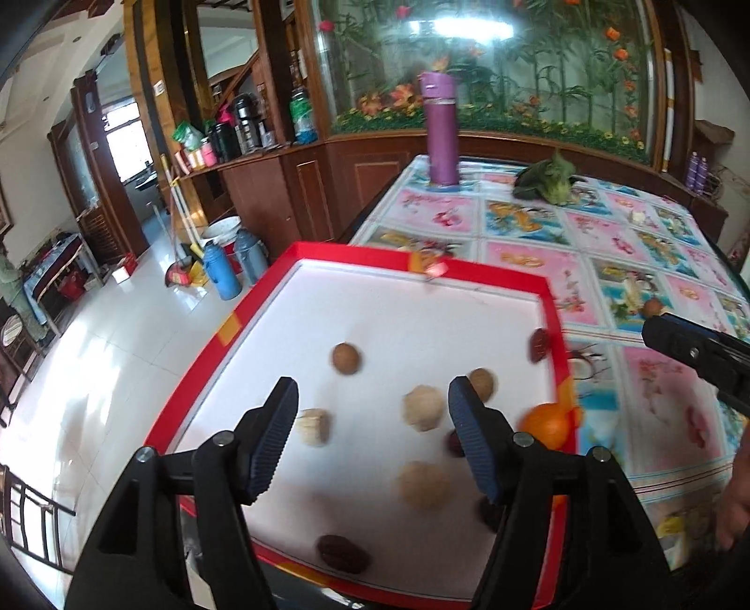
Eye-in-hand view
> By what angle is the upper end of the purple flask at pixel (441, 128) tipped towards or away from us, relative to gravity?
1 degree towards.
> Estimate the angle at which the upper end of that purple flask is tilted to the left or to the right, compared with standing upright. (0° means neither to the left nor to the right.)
5 degrees left.
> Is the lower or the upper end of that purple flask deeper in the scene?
Lower.
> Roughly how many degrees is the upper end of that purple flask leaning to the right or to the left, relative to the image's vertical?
5 degrees left.
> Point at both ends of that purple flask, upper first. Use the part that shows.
(435, 72) and (445, 186)
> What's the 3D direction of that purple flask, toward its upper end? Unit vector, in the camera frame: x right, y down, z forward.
x=-0.15, y=-0.73, z=-0.67
